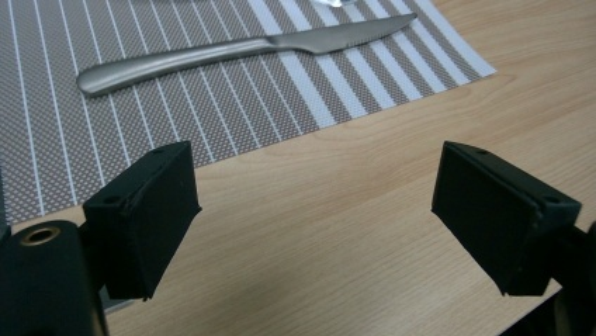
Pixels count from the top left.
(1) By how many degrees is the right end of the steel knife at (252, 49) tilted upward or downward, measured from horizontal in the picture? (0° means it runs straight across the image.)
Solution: 9 deg up
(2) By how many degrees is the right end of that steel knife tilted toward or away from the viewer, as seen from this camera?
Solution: 19 deg away
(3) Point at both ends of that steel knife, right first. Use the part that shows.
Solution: (416, 24) and (74, 77)
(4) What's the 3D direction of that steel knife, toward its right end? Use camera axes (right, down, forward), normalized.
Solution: [0.91, -0.27, 0.31]
